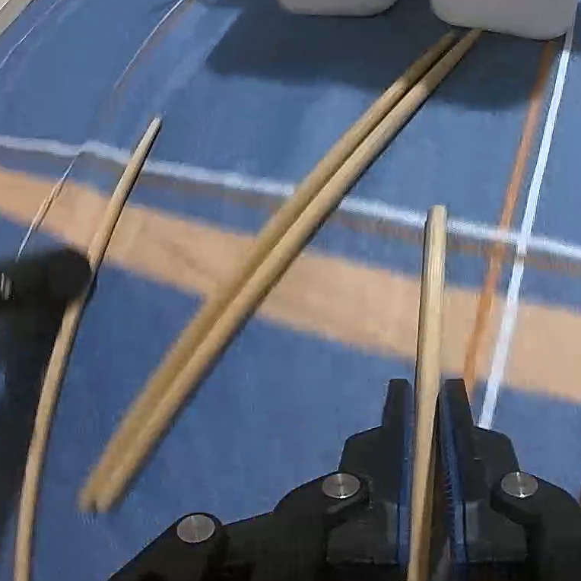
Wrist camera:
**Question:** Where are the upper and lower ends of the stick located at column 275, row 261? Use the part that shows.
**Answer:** column 480, row 31 and column 101, row 510

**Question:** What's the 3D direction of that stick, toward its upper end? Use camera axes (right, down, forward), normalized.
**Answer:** x=0.62, y=-0.78, z=0.06

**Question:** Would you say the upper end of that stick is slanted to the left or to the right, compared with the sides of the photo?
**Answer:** Right

